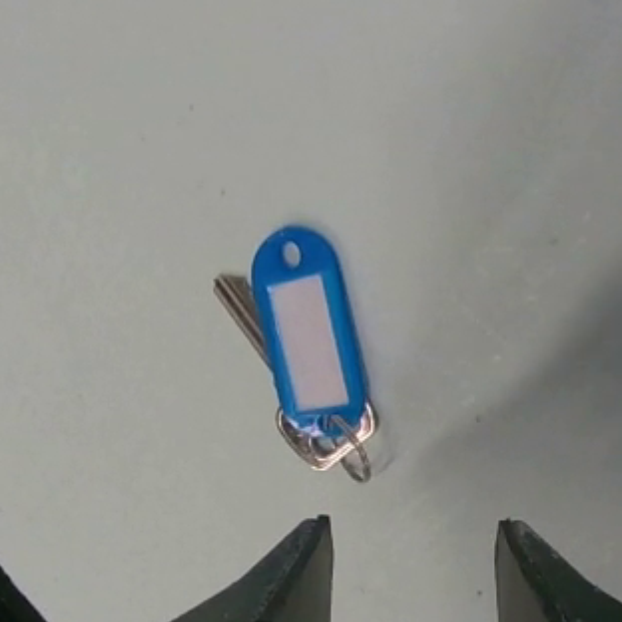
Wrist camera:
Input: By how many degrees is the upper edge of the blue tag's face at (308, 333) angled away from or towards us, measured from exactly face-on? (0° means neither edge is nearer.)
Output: 6° towards.
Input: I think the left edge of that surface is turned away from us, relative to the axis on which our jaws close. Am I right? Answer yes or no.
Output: Yes.
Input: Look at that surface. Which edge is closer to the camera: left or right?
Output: Right.
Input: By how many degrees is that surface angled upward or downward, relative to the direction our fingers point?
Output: 38° up.
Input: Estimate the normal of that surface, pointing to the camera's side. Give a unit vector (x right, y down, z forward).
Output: x=-0.44, y=0.07, z=-0.89
